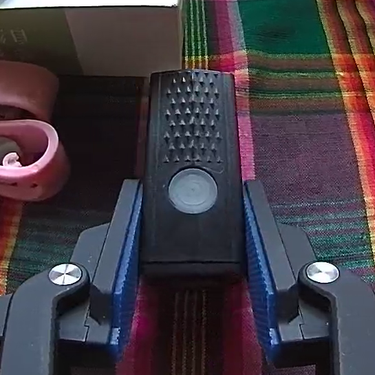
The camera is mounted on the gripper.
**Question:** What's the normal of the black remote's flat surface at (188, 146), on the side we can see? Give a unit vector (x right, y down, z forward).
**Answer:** x=0.00, y=-0.45, z=-0.89

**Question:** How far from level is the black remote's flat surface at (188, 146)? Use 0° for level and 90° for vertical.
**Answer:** 2°

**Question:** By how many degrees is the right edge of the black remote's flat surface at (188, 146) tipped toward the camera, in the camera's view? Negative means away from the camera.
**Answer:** 0

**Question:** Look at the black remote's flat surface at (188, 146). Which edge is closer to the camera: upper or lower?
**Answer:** lower

